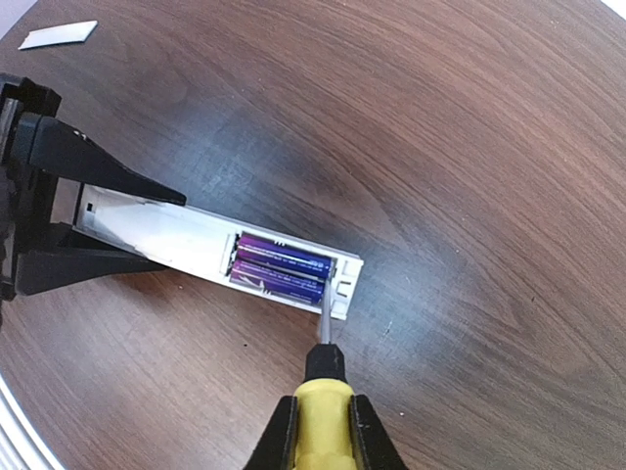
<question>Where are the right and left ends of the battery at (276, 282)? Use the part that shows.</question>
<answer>(322, 294) and (230, 269)</answer>
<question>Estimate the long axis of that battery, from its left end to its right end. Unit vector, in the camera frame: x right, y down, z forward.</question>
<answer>[0.97, 0.26, 0.02]</answer>
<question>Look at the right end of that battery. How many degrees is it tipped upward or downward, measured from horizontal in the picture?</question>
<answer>15° down</answer>
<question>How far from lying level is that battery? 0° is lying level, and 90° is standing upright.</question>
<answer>8°</answer>
